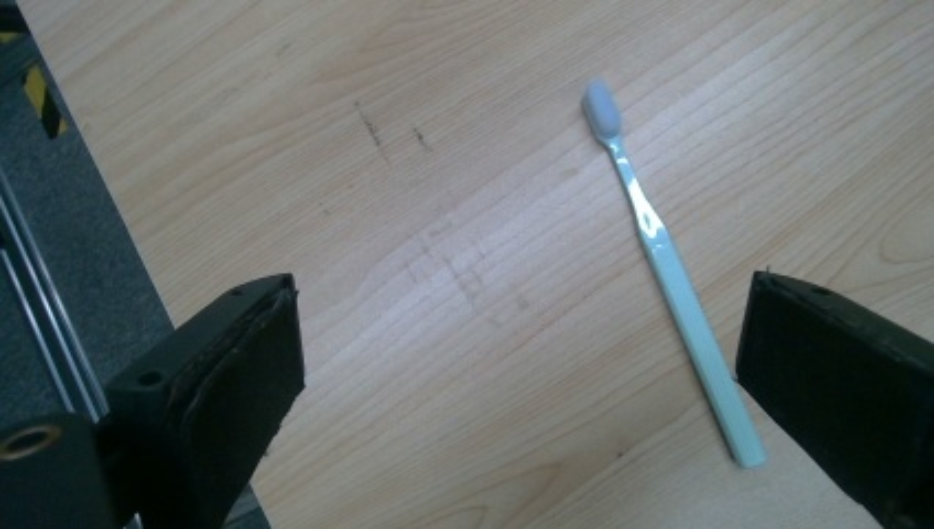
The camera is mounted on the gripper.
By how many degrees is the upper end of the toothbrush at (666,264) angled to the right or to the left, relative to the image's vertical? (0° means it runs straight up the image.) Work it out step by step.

Ends: upper (586,85); lower (754,466)
Result: 24 deg to the left

